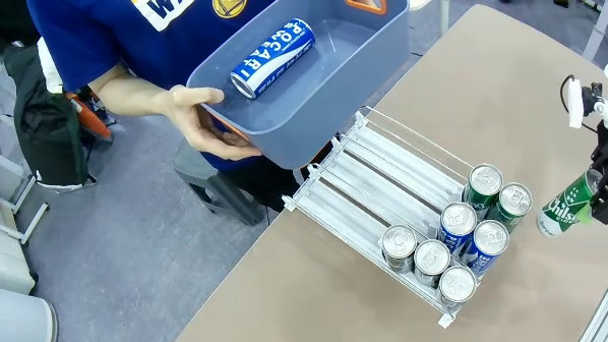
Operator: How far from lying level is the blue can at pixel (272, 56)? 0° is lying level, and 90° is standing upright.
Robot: 1 deg
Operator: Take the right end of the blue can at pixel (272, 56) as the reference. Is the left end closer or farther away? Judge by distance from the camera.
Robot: Closer
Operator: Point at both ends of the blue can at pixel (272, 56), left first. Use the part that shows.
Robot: (237, 89) and (309, 25)
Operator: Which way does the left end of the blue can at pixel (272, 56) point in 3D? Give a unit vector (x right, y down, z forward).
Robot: x=-0.67, y=0.72, z=-0.18
